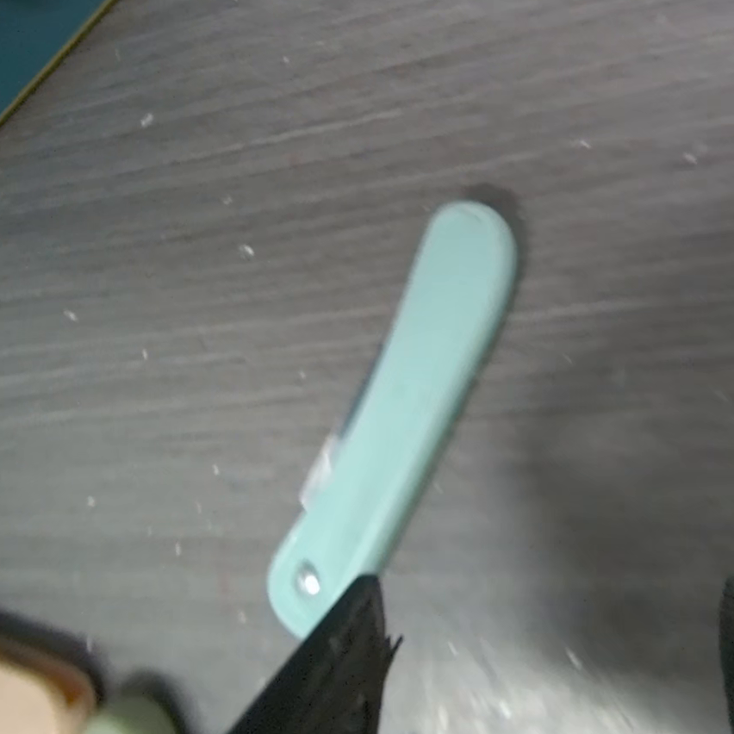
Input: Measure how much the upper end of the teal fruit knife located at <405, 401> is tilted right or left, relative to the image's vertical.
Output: 24° right
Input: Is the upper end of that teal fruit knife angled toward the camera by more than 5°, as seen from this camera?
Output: Yes
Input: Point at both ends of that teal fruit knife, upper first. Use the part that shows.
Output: <491, 209> and <298, 637>
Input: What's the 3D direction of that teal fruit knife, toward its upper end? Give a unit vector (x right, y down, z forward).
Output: [0.39, -0.88, -0.27]
